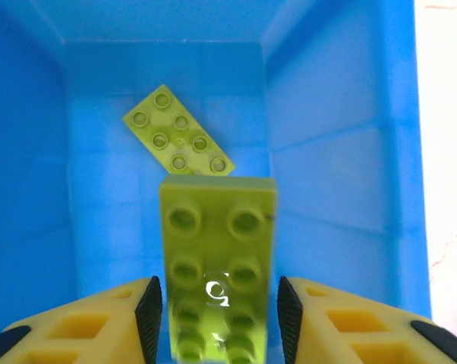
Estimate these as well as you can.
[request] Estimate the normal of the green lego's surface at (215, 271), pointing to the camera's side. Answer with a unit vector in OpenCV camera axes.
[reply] x=-0.03, y=0.34, z=-0.94
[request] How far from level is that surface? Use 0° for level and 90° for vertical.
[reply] 23 degrees.
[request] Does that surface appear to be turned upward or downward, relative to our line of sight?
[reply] Down.
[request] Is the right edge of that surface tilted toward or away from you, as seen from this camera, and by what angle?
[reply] Toward by 5 degrees.
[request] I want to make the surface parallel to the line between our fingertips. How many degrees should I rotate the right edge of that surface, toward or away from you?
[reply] Turn it away from me by 4 degrees.
